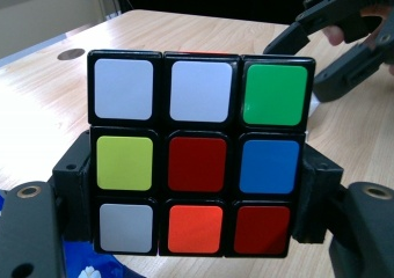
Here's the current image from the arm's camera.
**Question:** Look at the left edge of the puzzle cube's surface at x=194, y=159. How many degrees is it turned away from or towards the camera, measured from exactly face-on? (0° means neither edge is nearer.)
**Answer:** 6° towards the camera.

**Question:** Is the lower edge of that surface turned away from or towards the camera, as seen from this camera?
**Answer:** Away from the camera.

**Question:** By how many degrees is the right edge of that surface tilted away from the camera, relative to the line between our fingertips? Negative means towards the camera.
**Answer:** -2

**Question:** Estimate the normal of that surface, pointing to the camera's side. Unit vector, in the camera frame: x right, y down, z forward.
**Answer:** x=0.11, y=0.18, z=-0.98

